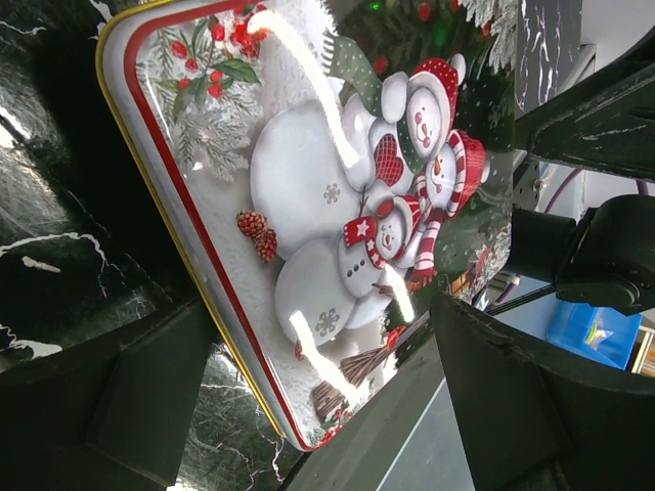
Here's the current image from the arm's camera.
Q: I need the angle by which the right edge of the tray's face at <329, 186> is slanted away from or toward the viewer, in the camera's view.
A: away by 39°
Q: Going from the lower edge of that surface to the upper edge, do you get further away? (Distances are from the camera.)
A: nope
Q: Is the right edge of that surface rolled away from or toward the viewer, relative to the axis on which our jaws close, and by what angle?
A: away by 39°
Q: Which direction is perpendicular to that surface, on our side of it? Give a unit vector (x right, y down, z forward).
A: x=0.62, y=0.25, z=-0.74
